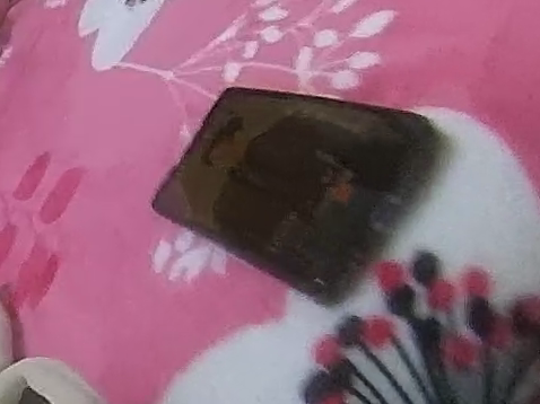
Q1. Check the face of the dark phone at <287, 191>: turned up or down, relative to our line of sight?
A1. Up

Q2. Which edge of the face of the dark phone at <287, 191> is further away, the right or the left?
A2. Left

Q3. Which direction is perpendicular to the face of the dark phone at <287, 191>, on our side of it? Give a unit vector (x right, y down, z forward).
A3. x=-0.69, y=-0.55, z=-0.47

